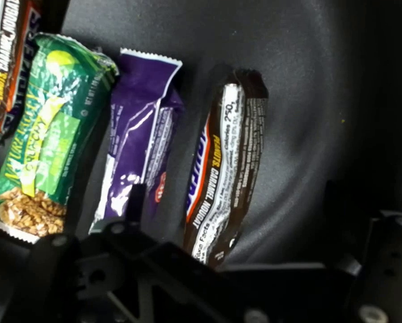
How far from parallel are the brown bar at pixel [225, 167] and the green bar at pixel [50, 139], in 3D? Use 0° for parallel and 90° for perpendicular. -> 19°
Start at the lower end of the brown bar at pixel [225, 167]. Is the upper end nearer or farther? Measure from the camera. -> nearer
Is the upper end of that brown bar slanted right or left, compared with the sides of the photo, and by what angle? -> 13° right
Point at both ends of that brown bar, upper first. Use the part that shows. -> [248, 68] and [203, 265]
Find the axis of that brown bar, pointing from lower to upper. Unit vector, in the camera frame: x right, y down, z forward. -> (0.17, -0.90, -0.41)
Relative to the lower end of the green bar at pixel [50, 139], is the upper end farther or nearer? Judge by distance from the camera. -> nearer
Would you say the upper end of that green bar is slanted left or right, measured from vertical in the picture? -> right
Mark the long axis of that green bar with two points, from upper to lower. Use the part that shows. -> [86, 44] and [12, 239]
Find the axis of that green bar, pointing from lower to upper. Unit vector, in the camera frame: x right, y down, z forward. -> (0.48, -0.81, -0.34)
